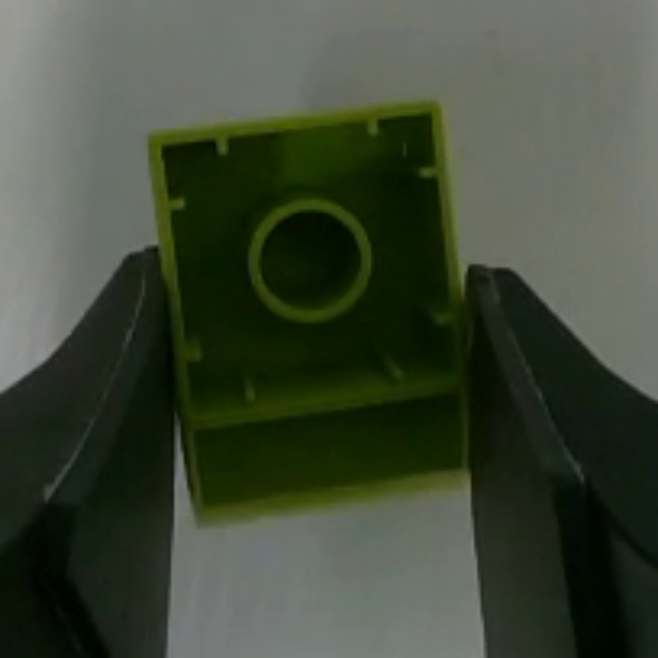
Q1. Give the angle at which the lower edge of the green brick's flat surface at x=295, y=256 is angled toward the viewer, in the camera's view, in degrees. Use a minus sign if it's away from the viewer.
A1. -3

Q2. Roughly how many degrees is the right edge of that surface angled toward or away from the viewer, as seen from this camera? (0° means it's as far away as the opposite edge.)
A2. Away from the viewer by 3°

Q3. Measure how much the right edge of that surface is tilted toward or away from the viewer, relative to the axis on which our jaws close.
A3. Away from the viewer by 5°

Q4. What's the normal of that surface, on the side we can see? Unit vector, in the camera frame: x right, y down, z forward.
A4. [0.08, 0.11, -0.99]

